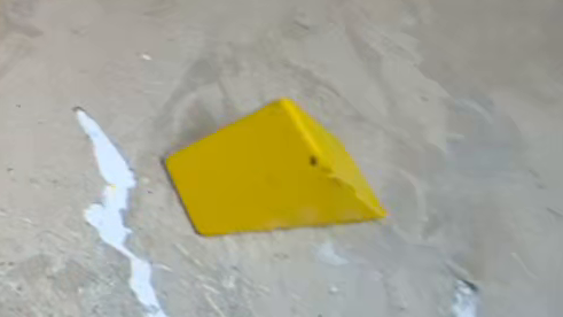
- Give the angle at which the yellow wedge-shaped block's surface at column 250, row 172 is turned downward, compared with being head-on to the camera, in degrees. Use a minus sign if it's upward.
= -13
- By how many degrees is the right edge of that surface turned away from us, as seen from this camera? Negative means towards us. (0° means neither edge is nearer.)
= -21
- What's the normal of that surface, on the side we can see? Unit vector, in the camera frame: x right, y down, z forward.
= (-0.33, -0.22, -0.92)
